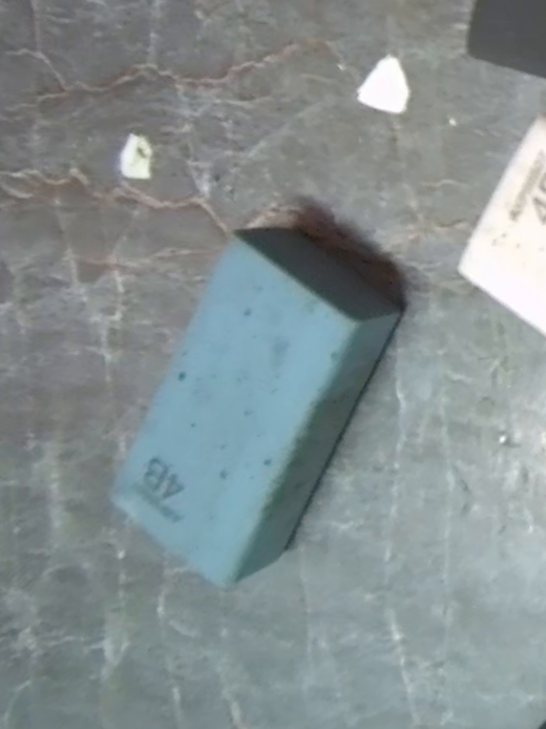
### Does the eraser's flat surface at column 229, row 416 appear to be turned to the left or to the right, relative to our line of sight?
to the left

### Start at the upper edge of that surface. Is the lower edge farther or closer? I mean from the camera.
farther

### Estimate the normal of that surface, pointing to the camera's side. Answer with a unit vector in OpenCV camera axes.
[-0.75, 0.18, -0.64]

